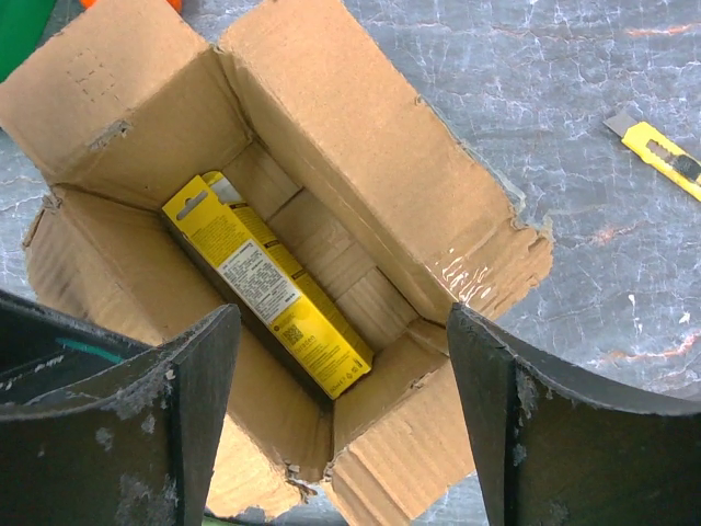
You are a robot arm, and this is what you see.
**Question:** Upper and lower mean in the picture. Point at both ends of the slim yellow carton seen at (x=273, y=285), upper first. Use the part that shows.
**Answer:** (x=184, y=185) and (x=358, y=380)

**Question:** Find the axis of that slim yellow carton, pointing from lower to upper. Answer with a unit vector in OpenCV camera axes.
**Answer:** [-0.67, -0.74, 0.02]

